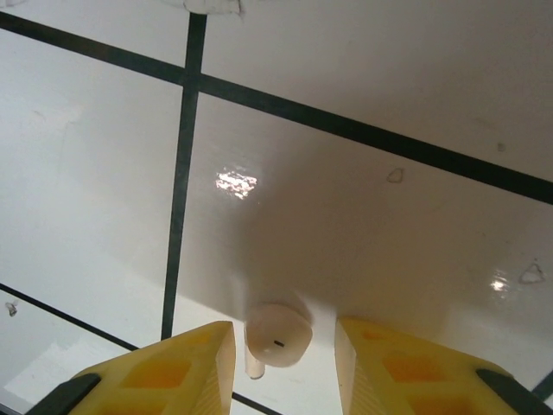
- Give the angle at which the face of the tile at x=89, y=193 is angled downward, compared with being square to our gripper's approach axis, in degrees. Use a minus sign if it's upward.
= -1
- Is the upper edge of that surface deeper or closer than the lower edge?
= Closer.
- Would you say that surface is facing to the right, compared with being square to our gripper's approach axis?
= Nope.
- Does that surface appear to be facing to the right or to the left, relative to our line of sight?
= Left.
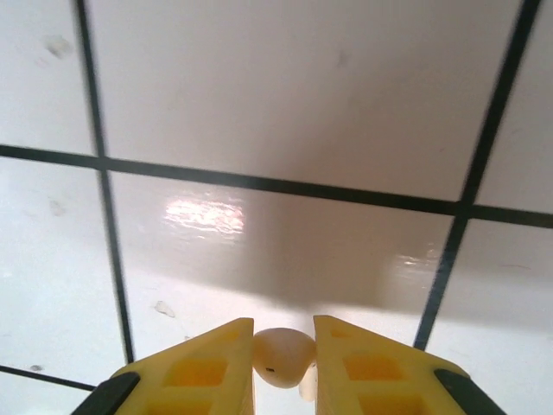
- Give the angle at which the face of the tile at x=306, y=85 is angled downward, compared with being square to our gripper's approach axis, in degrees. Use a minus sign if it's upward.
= -3
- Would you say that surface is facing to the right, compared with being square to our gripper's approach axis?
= Nope.
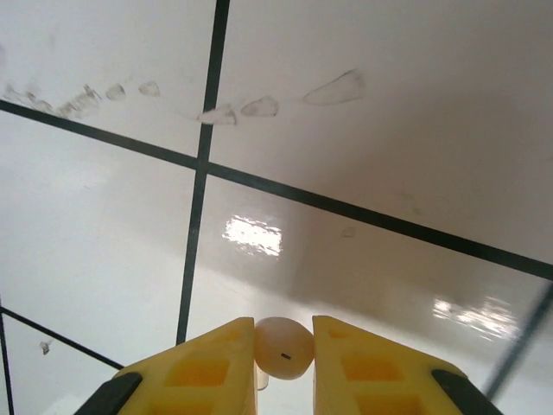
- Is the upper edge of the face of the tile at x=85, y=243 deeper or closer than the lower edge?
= Closer.
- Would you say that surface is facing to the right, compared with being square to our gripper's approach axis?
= Nope.
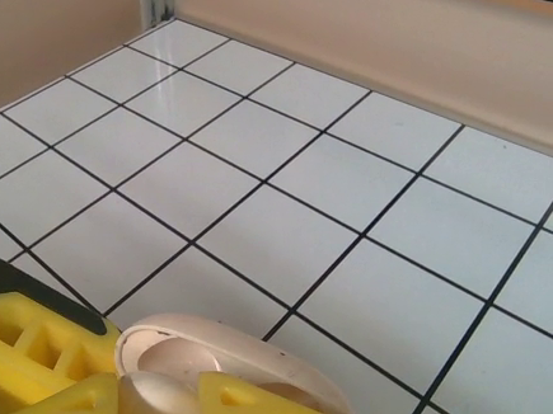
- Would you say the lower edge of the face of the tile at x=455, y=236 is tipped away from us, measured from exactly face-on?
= Nope.
